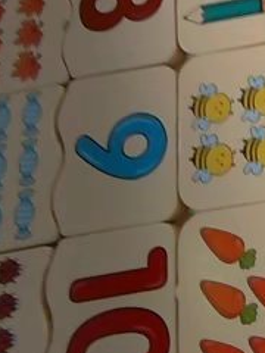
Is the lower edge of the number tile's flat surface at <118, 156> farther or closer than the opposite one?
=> Closer
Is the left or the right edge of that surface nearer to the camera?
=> Right
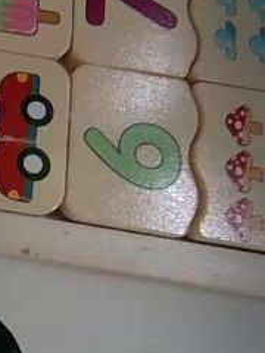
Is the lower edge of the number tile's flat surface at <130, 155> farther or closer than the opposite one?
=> Closer
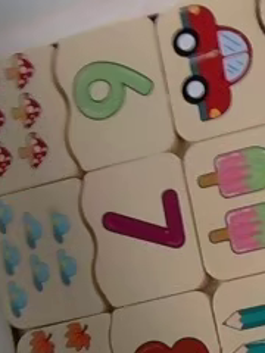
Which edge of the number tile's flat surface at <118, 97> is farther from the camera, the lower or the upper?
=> Upper
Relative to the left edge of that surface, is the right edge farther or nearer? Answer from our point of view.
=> Nearer
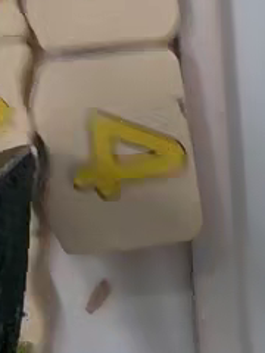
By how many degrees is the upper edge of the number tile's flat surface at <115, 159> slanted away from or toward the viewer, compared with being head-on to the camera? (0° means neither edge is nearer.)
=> Toward by 3°
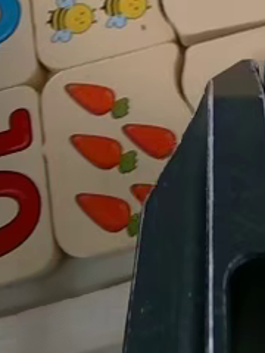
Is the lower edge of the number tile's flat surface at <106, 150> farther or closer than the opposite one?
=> Closer
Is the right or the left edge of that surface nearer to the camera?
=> Right
